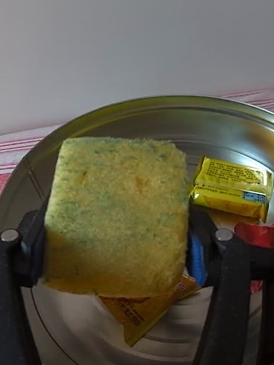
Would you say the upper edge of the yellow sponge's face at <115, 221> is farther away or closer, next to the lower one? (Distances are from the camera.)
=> Farther away.
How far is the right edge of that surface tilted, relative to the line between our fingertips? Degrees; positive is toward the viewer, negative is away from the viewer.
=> 4
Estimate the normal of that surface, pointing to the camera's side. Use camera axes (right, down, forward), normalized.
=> [0.03, -0.34, -0.94]
